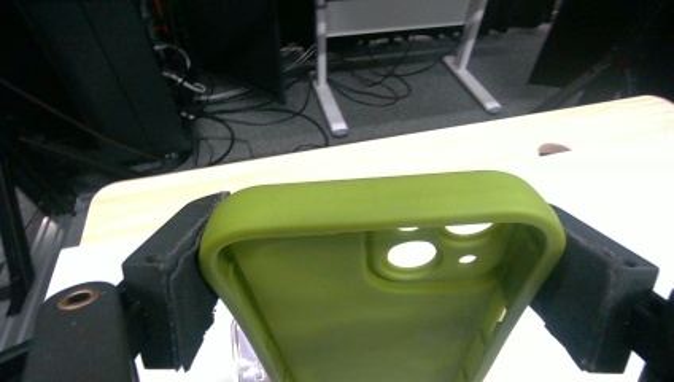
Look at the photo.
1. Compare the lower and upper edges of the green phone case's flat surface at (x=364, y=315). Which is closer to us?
upper
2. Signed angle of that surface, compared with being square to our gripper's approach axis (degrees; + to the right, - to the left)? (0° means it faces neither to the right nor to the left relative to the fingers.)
0
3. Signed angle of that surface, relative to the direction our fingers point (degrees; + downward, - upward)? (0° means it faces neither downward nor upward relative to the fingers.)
21
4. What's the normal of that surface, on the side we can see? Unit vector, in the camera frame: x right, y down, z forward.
(0.01, 0.63, -0.78)
